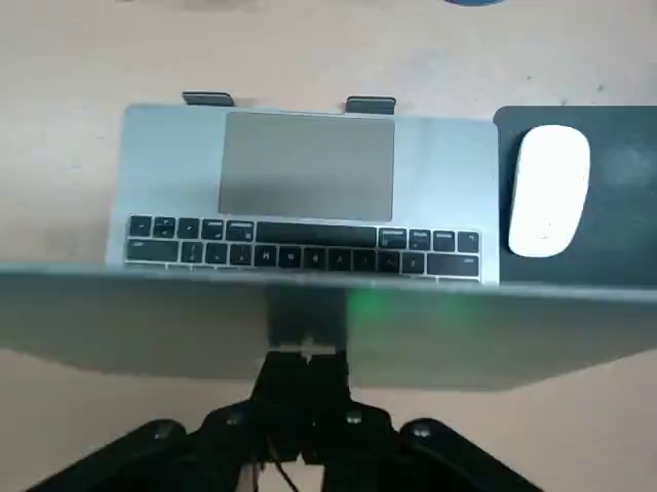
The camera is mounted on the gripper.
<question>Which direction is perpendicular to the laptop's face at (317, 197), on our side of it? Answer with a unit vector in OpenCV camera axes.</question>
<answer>x=-0.01, y=-0.12, z=-0.99</answer>
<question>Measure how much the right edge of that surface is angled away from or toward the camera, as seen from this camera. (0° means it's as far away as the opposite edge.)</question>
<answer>Toward by 2 degrees.</answer>
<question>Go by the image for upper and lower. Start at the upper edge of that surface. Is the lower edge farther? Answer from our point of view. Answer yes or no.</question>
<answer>No.</answer>
